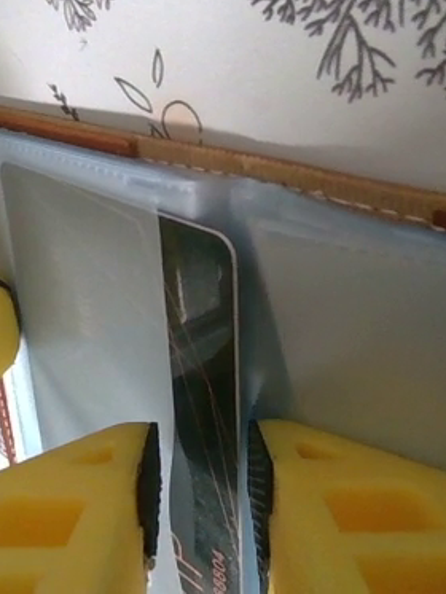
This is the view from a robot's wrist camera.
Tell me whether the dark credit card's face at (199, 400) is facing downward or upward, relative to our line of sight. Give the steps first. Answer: Normal (right, down, forward): [-0.65, 0.38, -0.66]
Result: Downward.
